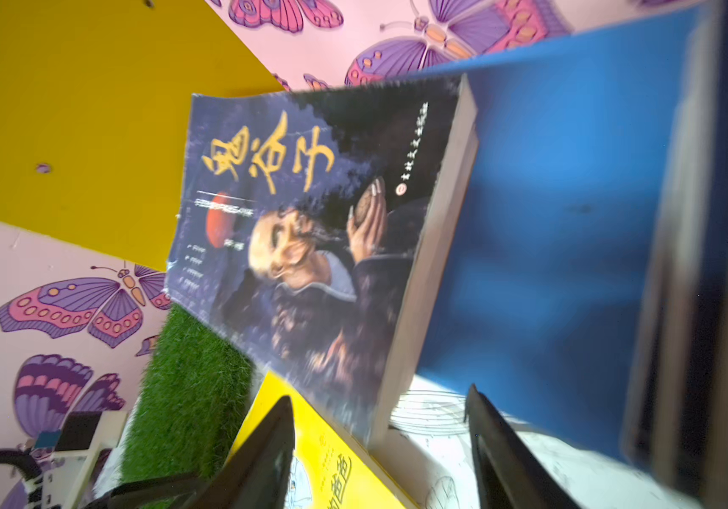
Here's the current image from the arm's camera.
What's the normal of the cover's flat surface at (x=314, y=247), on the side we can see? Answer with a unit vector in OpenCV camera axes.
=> (-0.57, -0.21, -0.79)
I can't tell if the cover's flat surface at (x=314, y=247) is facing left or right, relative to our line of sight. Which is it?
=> left
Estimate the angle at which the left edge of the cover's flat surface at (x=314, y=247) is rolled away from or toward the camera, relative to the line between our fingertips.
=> 32° away from the camera
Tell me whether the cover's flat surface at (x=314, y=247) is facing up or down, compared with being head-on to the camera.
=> up
